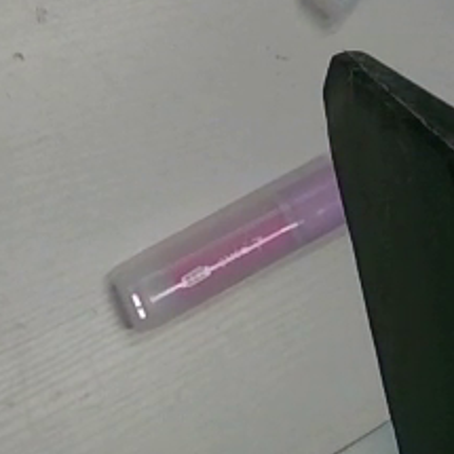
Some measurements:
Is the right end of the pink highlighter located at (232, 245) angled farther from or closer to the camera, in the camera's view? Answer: farther
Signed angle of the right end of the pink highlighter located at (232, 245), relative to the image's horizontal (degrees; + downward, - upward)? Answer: -30
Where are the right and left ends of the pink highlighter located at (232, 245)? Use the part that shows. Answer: (343, 182) and (120, 310)
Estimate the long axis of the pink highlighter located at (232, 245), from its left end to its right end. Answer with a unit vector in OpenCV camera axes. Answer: x=0.81, y=-0.45, z=0.36
